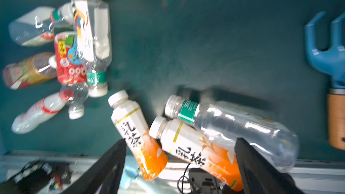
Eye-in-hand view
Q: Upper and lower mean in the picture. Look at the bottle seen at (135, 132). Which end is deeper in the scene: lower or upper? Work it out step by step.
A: Ends: lower (157, 175); upper (114, 93)
Axis, upper to lower (right, down, forward): [0.51, 0.86, 0.08]
Result: lower
